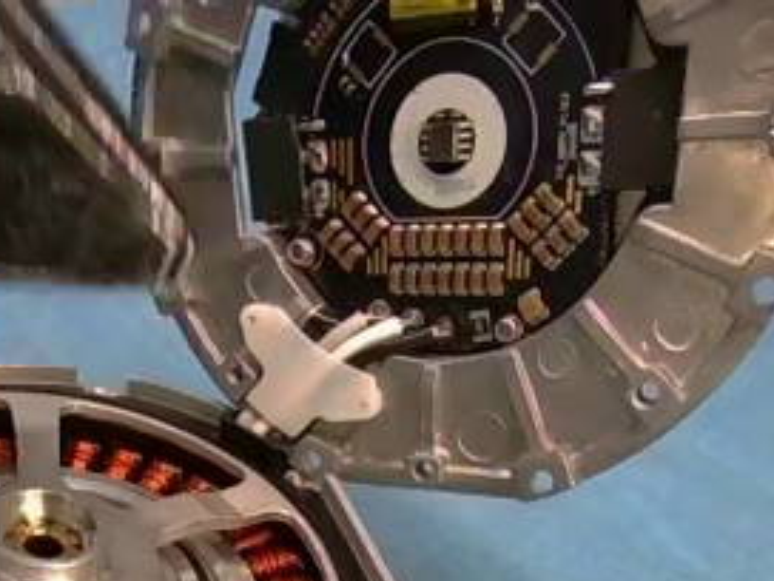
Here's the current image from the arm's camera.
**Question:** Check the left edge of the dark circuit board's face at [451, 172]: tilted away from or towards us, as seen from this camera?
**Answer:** Away from us.

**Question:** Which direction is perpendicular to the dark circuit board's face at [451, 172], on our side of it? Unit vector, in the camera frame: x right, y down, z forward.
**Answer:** x=-0.34, y=0.10, z=-0.94

